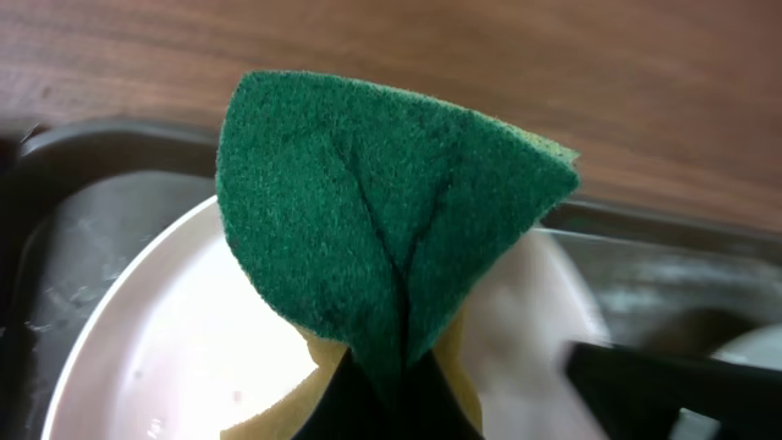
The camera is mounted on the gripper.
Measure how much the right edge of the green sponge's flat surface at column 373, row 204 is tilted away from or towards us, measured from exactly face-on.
Towards us by 3°
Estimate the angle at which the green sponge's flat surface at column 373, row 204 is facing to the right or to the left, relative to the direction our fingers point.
To the left by 1°
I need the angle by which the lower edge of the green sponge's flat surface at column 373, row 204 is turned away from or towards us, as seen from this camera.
Towards us by 3°
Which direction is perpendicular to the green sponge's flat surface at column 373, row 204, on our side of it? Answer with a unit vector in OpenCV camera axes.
x=-0.01, y=-0.02, z=-1.00
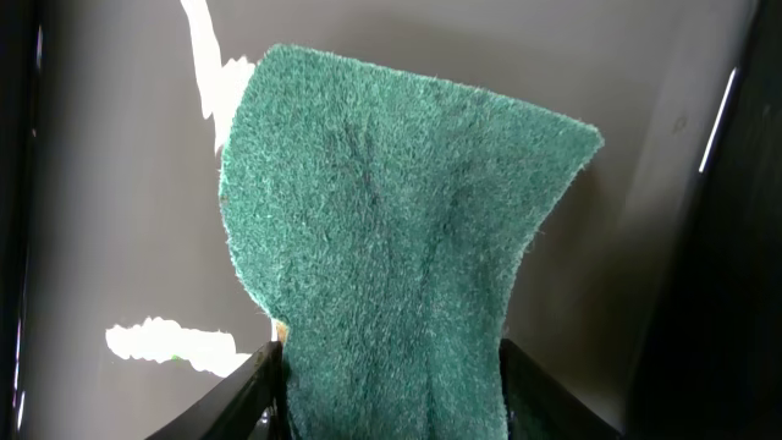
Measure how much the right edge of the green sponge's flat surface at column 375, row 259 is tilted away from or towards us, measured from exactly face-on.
Towards us by 2°
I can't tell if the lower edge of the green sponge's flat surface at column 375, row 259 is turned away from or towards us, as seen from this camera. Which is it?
Away from us
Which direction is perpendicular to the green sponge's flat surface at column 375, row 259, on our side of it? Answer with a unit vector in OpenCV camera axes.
x=0.00, y=0.11, z=-0.99
